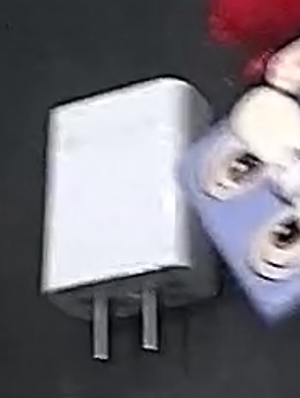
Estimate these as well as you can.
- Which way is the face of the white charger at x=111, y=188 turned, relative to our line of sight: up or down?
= Up
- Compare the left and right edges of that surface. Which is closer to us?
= Right
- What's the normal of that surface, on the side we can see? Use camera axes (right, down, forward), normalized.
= (-0.47, -0.39, -0.79)
